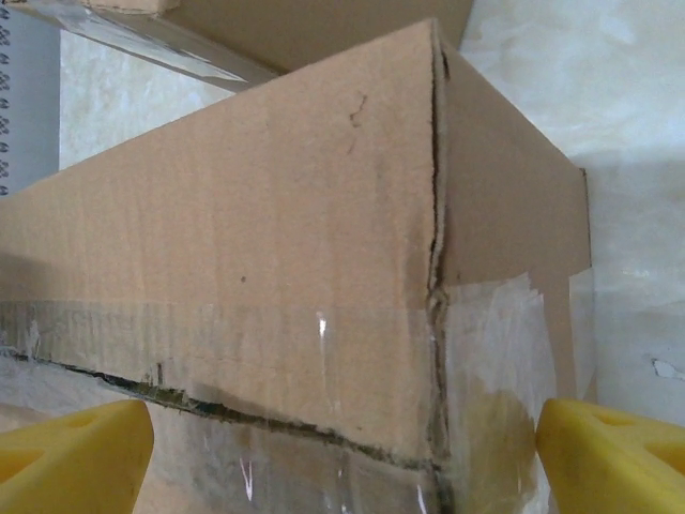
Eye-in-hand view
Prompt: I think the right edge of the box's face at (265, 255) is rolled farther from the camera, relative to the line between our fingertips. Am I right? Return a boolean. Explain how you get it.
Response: Normal (right, down, forward): [-0.59, 0.01, -0.81]
Line between the fingertips: [1.00, 0.00, 0.00]
Result: false

